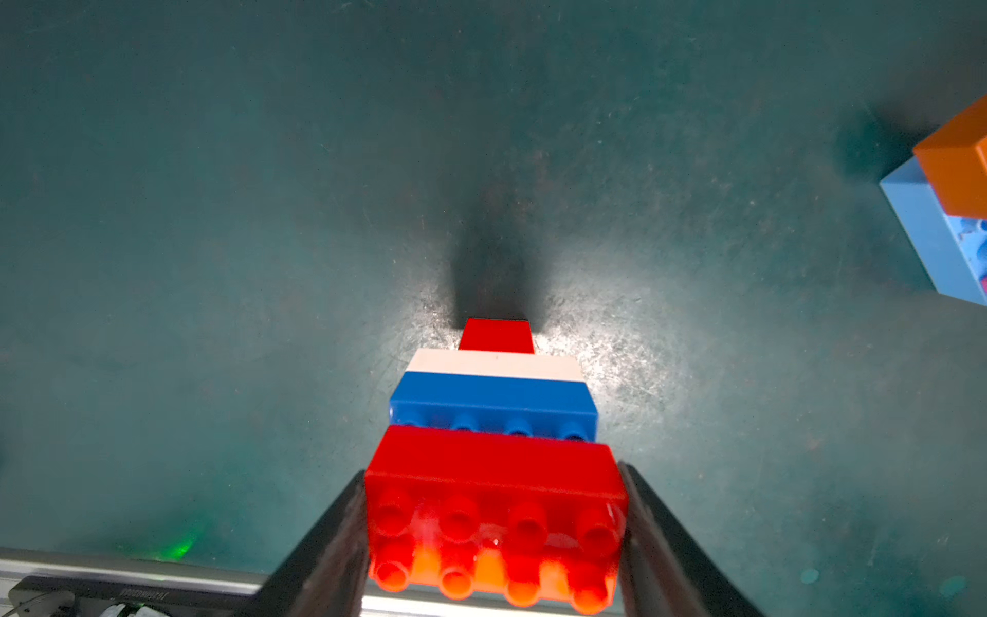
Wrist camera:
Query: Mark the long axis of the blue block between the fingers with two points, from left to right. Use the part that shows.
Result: (390, 398) and (597, 412)
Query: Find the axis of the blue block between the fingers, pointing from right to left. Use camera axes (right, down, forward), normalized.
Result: (-1.00, -0.06, 0.01)
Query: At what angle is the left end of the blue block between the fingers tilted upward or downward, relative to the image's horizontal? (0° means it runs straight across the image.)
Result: 4 degrees upward
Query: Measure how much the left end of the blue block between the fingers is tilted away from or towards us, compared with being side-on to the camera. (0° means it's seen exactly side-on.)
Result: 0 degrees
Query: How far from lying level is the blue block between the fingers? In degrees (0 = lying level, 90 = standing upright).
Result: 1 degree
